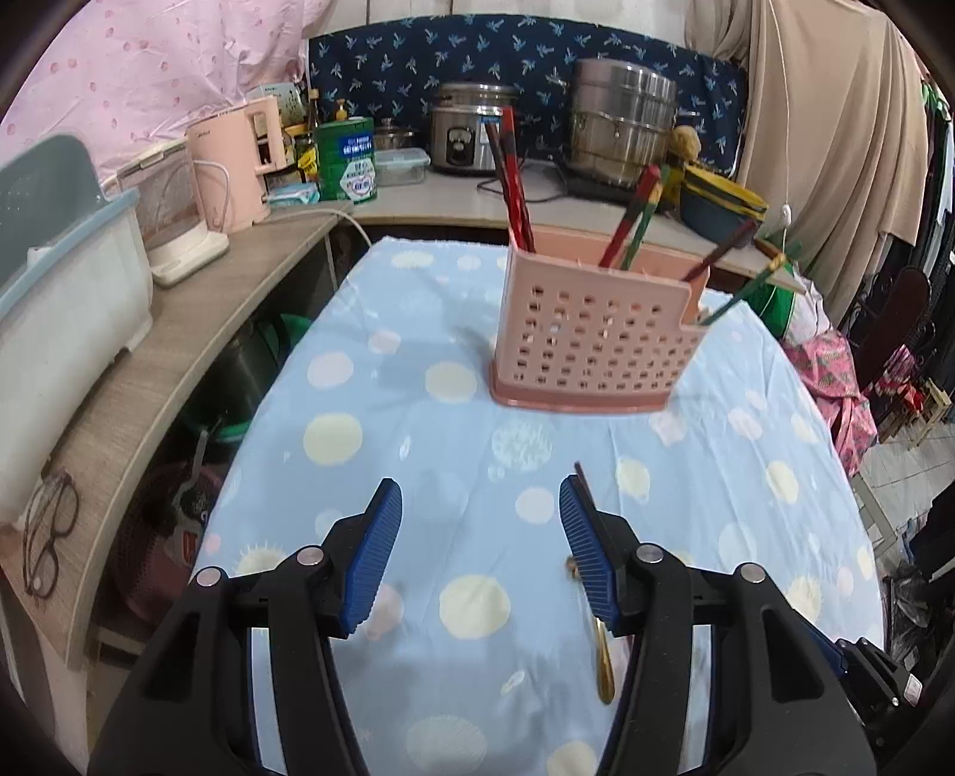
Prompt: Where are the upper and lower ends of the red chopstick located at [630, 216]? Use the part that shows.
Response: [657, 165] and [602, 268]

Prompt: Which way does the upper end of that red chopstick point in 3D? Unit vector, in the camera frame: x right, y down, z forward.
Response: [0.10, -0.38, -0.92]

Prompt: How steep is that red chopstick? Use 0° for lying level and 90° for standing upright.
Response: 70°

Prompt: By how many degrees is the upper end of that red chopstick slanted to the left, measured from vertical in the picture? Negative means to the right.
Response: -28

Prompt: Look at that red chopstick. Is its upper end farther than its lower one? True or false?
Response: false

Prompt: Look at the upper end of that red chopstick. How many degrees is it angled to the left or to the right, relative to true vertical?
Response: to the right by 11°

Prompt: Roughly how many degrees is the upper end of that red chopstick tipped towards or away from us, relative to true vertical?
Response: towards us by 17°

